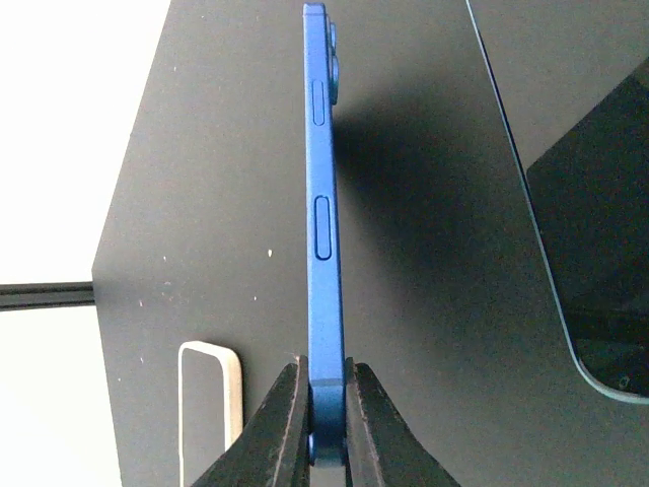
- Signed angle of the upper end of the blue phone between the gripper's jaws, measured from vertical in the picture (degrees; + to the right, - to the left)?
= -1
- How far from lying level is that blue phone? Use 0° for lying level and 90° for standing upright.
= 14°
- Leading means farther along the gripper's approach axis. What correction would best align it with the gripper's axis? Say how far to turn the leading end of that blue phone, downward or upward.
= turn it 40° downward
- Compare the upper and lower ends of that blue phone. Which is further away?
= the upper end
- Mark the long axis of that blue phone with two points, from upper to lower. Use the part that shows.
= (319,4) and (329,465)
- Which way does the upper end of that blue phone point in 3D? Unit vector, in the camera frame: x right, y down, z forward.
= x=-0.02, y=-0.91, z=0.42
